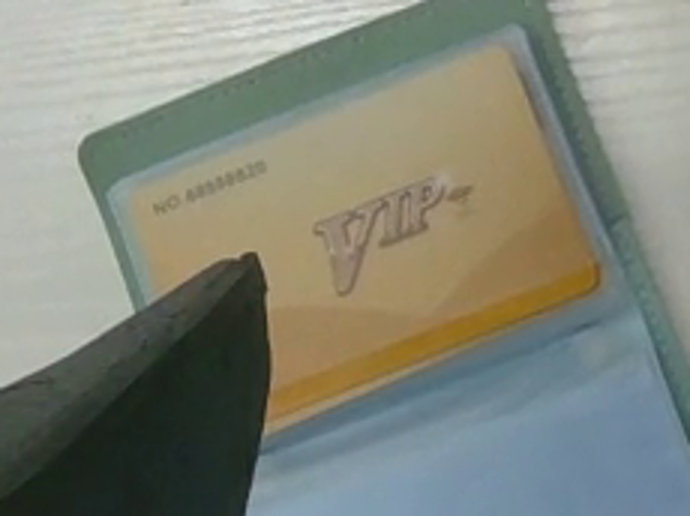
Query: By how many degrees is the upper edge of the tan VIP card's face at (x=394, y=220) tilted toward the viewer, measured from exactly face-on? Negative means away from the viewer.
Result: -6
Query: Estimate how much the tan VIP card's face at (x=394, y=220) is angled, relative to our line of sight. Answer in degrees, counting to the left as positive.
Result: 11
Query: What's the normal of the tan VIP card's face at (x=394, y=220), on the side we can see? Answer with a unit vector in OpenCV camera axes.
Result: (-0.23, -0.08, -0.97)
